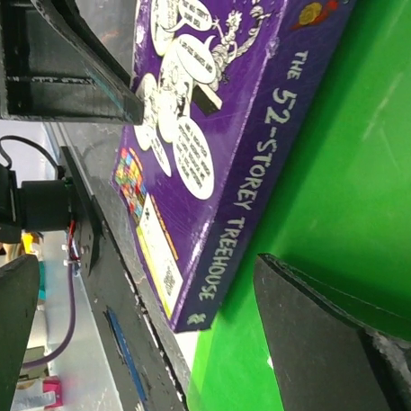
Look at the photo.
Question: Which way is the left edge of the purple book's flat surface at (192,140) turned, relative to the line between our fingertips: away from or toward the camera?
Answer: Away from the camera.

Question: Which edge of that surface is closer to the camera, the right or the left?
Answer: The right edge.

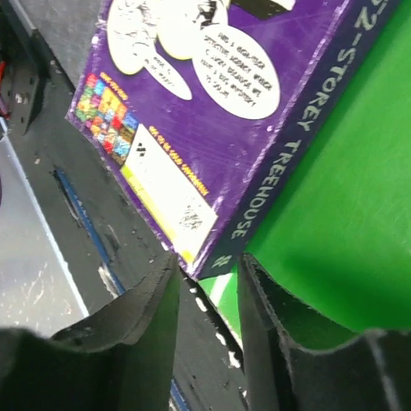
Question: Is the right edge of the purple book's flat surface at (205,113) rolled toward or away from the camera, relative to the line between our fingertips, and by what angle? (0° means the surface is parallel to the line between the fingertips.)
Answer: 47° toward the camera.

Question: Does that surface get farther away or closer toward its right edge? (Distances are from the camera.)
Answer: Closer.

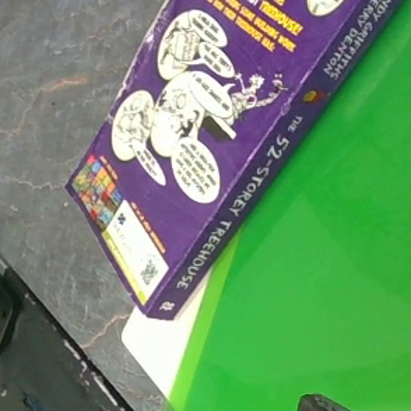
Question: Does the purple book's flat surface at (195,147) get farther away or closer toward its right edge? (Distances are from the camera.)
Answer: Closer.

